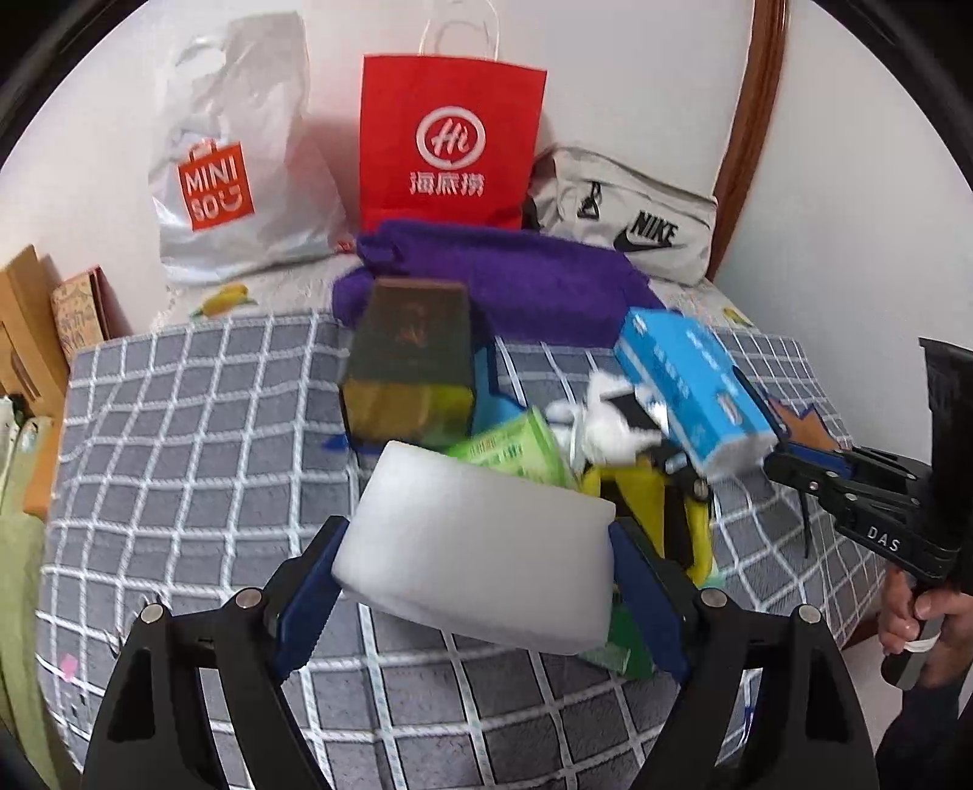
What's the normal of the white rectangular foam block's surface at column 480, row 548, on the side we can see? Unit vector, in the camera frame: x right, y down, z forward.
x=0.11, y=-0.64, z=-0.76
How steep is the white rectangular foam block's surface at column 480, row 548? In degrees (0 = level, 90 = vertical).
6°
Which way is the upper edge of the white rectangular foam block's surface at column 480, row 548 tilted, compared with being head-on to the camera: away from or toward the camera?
away
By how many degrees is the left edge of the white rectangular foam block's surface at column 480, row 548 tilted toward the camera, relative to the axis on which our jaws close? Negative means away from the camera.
5
